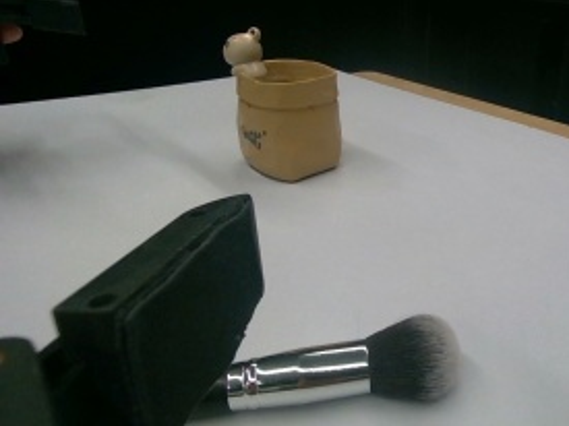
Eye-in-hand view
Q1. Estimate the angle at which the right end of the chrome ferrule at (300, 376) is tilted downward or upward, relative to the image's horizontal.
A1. 9° up.

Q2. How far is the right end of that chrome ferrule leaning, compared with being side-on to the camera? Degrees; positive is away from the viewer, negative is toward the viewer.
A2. -8

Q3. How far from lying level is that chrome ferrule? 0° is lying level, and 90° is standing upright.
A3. 3°.

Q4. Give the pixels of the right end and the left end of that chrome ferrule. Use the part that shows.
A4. (368, 365) and (226, 388)

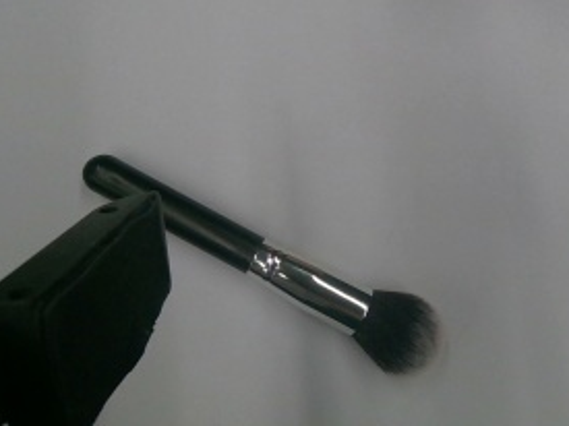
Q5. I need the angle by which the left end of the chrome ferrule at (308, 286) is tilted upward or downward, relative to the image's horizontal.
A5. 31° up.

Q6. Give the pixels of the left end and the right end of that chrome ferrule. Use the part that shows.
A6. (255, 253) and (363, 319)

